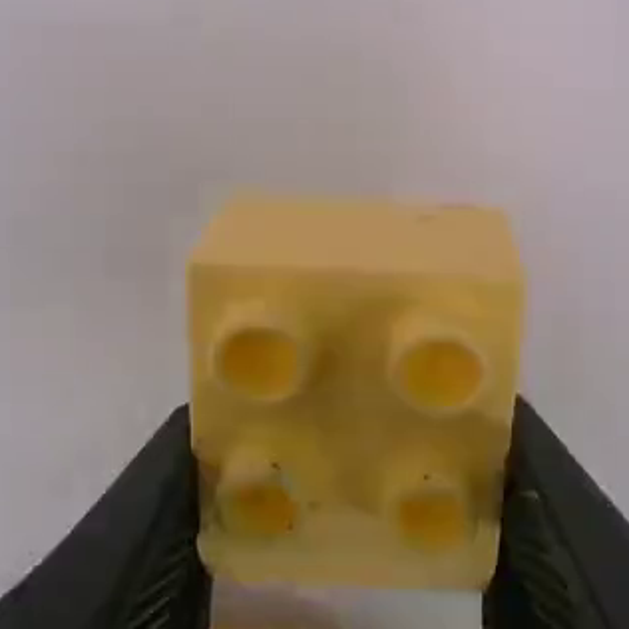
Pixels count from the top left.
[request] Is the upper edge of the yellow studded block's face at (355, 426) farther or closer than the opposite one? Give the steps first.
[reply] Normal (right, down, forward): (-0.07, 0.34, -0.94)
Result: closer
